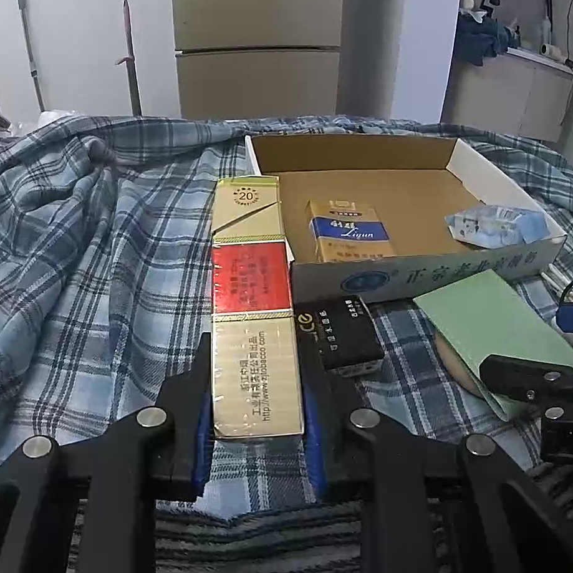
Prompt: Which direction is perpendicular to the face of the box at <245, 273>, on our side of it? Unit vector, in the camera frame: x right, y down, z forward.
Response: x=0.02, y=-0.49, z=-0.87

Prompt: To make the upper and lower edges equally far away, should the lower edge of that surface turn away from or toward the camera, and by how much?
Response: Turn it away from the camera by 31°.

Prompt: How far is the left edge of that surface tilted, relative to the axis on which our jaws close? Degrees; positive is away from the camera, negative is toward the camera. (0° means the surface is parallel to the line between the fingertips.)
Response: 4

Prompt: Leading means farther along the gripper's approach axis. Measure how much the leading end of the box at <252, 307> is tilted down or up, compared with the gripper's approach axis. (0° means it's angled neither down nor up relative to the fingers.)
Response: Up by 38°.

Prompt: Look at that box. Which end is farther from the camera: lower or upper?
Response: The upper end.

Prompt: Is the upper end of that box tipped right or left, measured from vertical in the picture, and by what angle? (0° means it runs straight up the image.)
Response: Left by 4°.

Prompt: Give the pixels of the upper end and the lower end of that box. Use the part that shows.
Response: <244, 177> and <260, 438>

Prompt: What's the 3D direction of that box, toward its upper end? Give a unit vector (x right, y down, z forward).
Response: x=-0.10, y=-0.86, z=0.50

